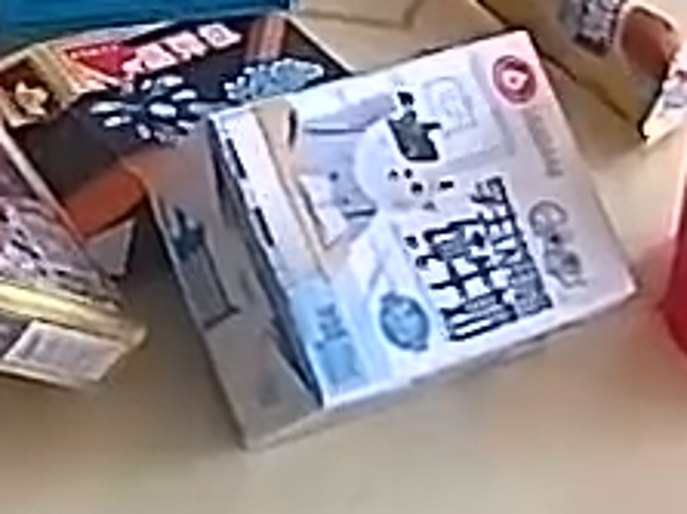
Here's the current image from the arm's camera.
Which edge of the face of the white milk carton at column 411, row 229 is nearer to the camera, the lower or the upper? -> Lower
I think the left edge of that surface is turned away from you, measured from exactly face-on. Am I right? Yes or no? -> No
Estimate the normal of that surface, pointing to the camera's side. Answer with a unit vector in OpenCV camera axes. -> (0.42, -0.31, -0.85)
